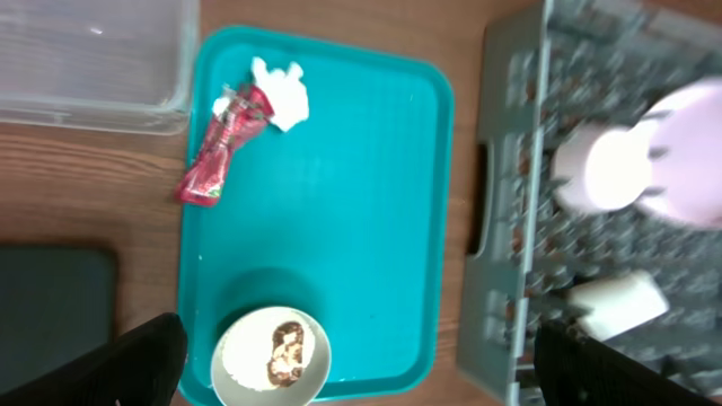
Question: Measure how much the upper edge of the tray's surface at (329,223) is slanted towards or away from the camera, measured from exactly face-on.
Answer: Towards the camera by 5°.

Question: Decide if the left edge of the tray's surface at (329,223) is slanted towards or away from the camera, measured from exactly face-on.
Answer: Towards the camera.

